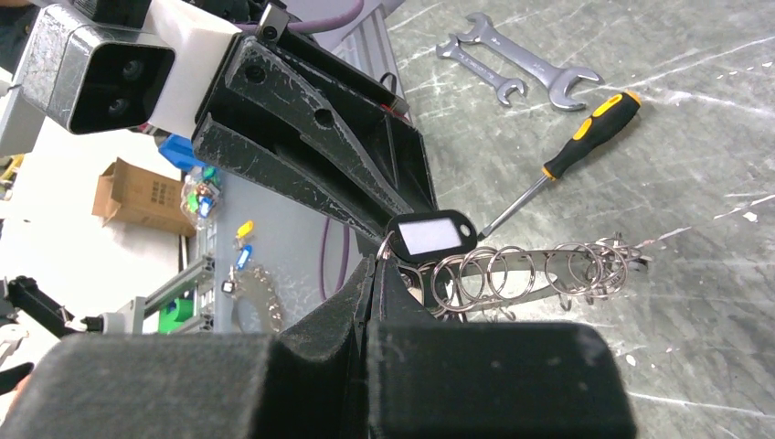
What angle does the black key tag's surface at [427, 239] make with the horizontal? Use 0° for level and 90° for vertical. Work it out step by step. Normal (right, down, forward): [0.23, -0.52, -0.83]
Up: [-0.63, -0.27, -0.73]
Result: 53°
